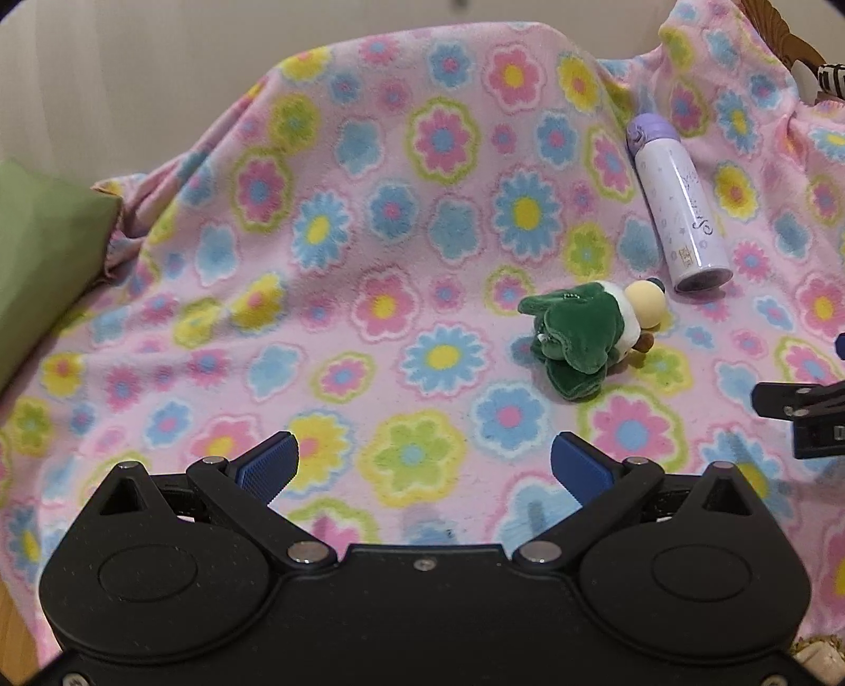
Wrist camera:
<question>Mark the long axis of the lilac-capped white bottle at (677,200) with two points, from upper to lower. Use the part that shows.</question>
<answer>(639,115) and (706,290)</answer>
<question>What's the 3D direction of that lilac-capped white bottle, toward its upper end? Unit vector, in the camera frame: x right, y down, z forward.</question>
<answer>(-0.04, -0.96, 0.26)</answer>
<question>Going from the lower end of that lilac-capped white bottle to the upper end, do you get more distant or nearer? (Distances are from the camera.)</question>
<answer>More distant.</answer>
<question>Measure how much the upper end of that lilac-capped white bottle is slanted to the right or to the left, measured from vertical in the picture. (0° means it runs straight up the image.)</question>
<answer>21 degrees to the left.</answer>
